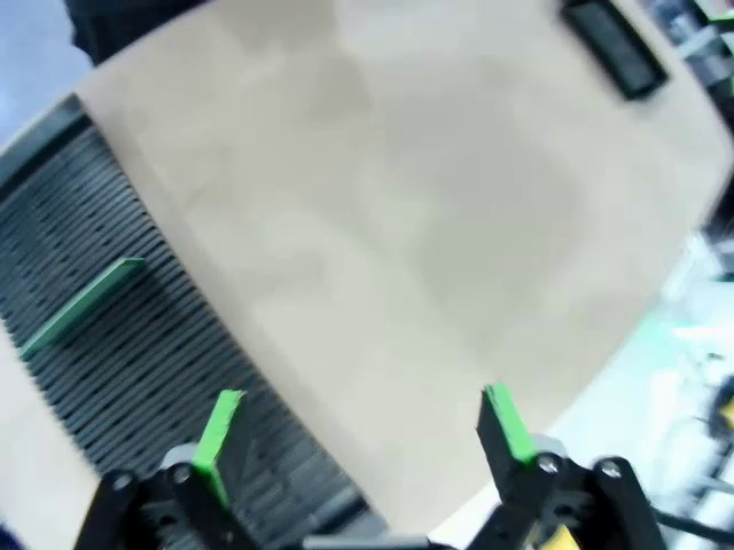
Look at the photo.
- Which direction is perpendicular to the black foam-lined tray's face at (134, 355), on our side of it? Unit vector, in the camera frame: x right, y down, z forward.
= (0.19, -0.13, -0.97)
